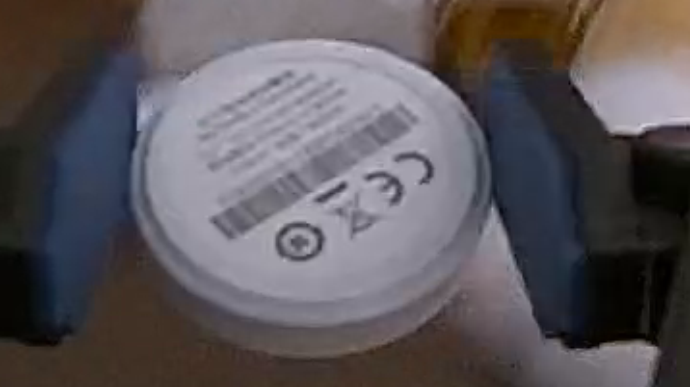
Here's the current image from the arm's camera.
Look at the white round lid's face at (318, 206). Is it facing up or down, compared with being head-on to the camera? Up
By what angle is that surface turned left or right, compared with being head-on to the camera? Left by 4 degrees
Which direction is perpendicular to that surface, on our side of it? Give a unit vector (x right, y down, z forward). [-0.05, -0.47, -0.88]
